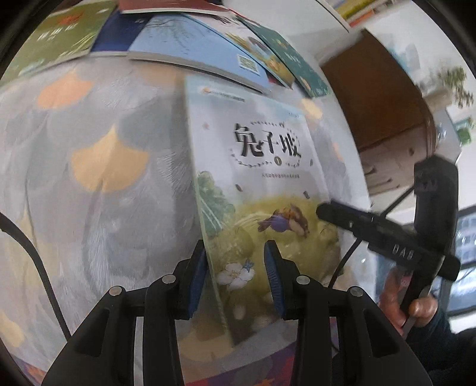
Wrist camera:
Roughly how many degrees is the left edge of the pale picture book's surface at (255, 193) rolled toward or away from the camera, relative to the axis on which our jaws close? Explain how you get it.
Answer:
Normal (right, down, forward): x=0.51, y=-0.27, z=-0.82
Line between the fingertips: x=1.00, y=0.01, z=0.02
Result: Toward the camera by 30 degrees
